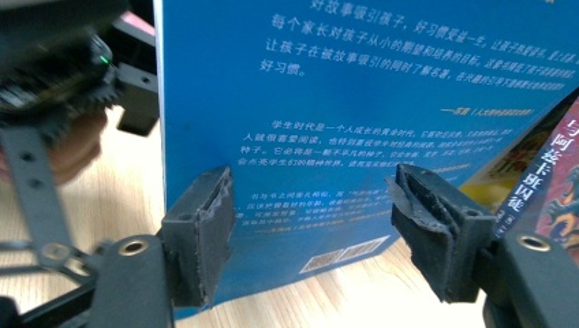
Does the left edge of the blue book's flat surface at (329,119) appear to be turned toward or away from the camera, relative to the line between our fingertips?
Toward the camera
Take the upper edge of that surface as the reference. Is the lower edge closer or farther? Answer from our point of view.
Farther
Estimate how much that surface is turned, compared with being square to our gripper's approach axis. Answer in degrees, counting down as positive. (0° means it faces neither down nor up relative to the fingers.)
31
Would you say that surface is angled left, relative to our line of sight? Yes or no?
No
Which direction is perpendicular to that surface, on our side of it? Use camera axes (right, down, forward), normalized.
[0.31, 0.71, -0.63]
